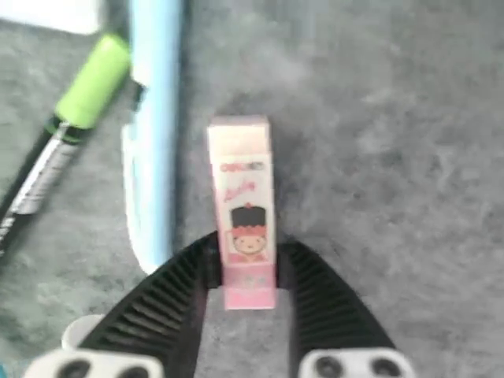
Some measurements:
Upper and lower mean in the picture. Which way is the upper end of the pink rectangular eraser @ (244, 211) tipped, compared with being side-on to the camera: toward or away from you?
Toward.
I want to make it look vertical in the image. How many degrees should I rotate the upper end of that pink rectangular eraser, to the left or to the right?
Turn it right by 4°.
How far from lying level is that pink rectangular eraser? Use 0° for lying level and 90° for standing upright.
5°.
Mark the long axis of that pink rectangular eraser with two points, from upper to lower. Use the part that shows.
(237, 116) and (251, 309)
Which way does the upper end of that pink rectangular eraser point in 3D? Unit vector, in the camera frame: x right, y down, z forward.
[-0.05, -0.88, -0.48]
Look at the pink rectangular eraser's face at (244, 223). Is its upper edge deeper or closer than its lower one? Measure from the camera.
Closer.
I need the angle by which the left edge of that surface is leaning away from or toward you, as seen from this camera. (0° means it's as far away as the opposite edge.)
Away by 7°.
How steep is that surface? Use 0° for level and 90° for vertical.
5°.
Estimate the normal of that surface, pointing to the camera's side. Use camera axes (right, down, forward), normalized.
[-0.08, 0.48, -0.87]
